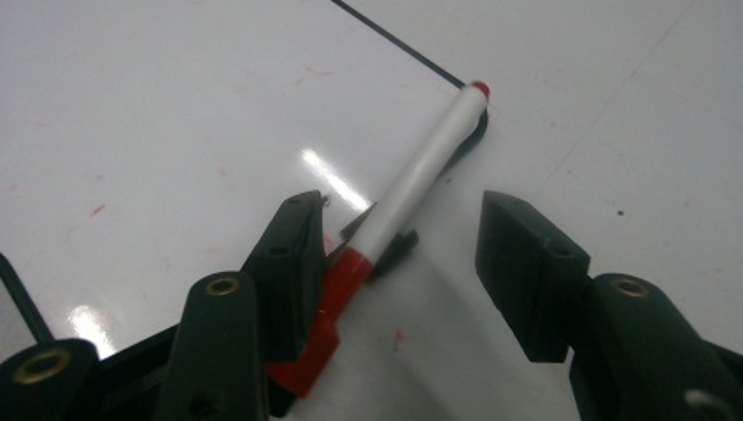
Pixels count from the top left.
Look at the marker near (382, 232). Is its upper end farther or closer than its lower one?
farther

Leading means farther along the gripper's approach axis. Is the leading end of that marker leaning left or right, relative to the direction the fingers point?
right

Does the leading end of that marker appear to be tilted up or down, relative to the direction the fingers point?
up

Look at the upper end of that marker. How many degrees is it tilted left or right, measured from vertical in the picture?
33° right

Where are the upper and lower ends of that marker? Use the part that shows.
(479, 81) and (282, 386)

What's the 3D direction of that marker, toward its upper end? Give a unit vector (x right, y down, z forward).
(0.50, -0.73, 0.45)

